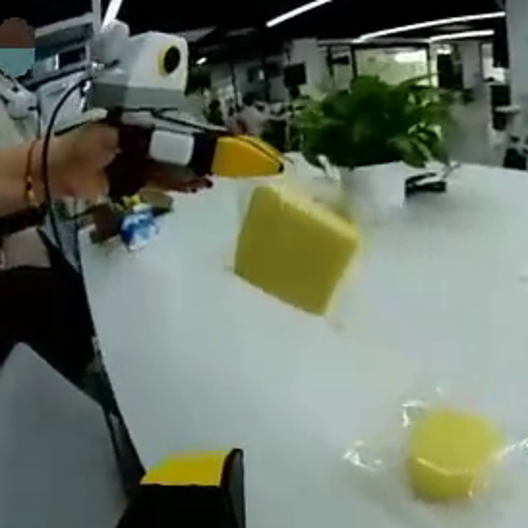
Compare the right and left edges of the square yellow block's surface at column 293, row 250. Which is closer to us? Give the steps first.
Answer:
Normal (right, down, forward): x=-0.46, y=0.18, z=-0.87
Result: right
